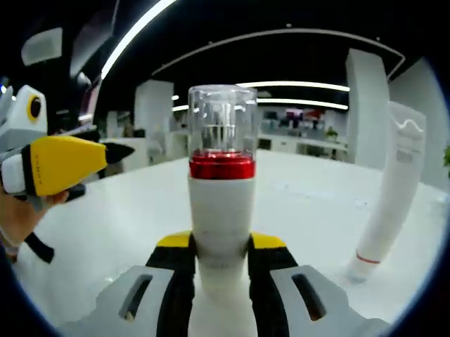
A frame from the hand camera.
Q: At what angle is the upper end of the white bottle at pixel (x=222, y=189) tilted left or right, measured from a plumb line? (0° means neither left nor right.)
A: 1 deg left
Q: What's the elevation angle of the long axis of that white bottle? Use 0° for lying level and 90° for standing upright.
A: 82 deg
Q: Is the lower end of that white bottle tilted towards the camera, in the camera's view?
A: no
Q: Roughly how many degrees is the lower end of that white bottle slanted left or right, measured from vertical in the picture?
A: 0 deg
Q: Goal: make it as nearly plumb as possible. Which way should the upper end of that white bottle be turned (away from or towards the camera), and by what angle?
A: turn it 8 deg towards the camera
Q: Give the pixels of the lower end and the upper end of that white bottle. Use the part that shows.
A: (x=221, y=292) and (x=223, y=85)
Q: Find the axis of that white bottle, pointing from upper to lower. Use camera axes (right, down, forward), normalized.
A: [-0.01, 0.99, 0.16]
